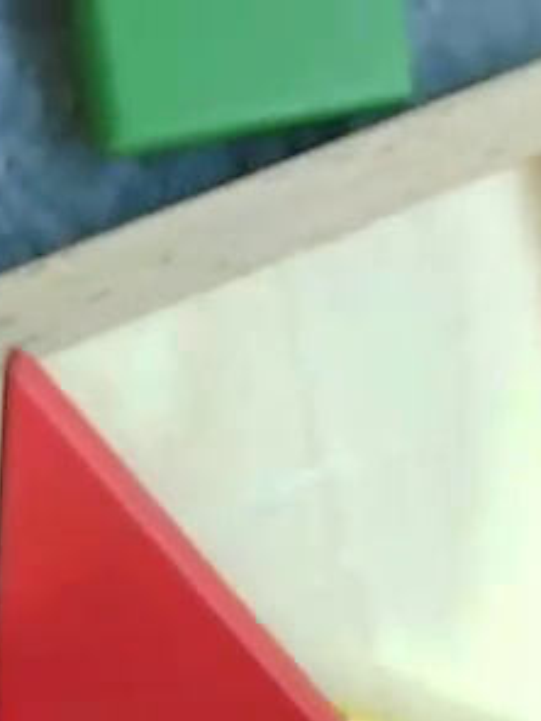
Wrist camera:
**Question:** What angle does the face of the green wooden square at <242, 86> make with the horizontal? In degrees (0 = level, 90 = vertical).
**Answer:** 1°

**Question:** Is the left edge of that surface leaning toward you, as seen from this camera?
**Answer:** yes

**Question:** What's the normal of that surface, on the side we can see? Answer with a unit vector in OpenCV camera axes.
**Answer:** x=0.39, y=0.04, z=-0.92

